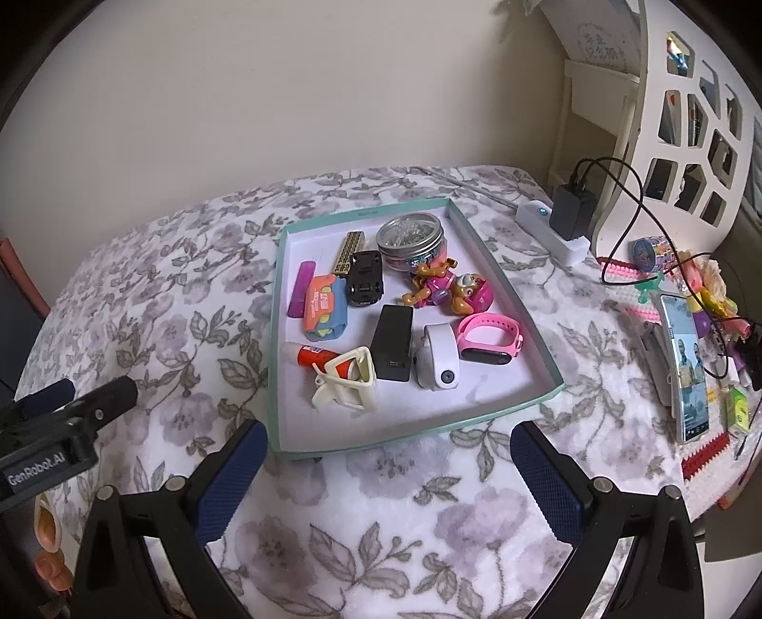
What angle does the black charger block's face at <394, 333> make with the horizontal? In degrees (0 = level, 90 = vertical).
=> 3°
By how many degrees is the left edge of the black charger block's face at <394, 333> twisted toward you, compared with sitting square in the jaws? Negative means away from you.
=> -5
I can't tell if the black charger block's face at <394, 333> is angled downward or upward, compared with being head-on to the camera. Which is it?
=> up
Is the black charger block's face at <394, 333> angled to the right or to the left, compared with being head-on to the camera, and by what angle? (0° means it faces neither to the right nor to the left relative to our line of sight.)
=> left by 4°
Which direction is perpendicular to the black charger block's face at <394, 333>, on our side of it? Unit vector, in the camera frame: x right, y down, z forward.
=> x=-0.09, y=-0.69, z=-0.72
